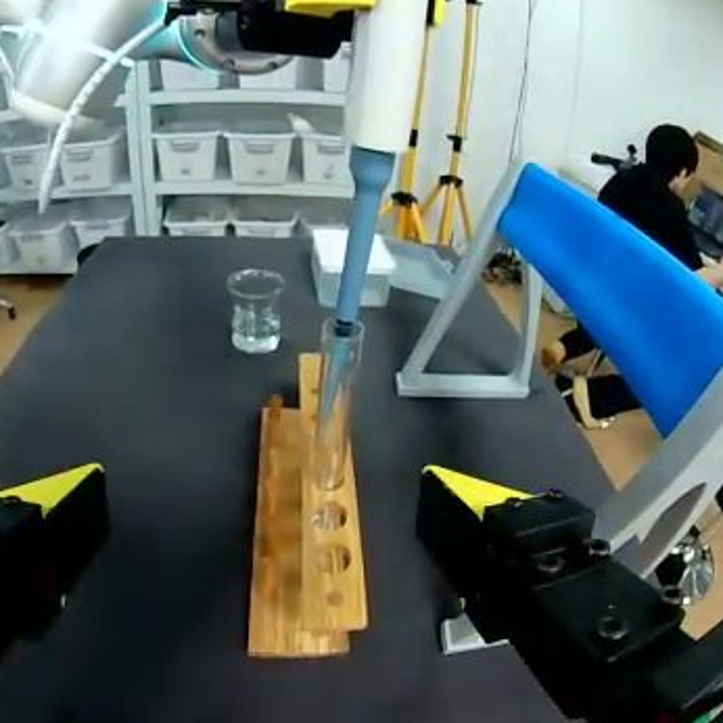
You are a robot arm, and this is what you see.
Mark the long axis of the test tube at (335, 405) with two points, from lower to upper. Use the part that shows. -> (325, 490) and (343, 319)
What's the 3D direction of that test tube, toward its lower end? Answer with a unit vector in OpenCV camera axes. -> [-0.10, 0.77, 0.63]
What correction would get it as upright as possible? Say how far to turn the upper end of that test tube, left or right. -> turn it 3° right
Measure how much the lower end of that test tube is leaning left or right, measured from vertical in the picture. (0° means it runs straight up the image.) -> 6° left
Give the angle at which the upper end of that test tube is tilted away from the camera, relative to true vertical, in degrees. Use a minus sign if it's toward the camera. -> -1
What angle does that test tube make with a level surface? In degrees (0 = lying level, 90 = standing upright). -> 87°
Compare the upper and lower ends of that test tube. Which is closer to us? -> the upper end
